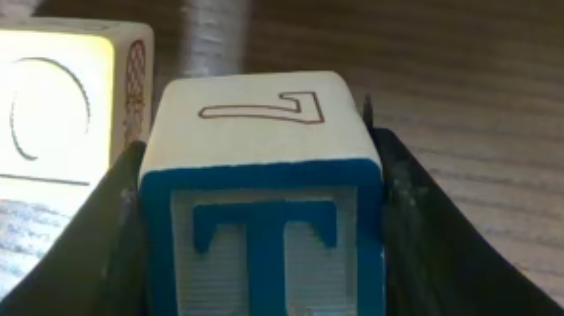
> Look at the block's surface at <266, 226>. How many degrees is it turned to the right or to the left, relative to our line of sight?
Right by 3 deg
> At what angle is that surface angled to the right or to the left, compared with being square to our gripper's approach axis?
Right by 2 deg
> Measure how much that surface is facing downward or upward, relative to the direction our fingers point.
Up by 22 deg
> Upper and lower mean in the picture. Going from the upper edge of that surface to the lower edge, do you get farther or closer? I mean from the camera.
Farther
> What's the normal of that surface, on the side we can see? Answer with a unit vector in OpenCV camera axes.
(0.08, 0.34, -0.94)
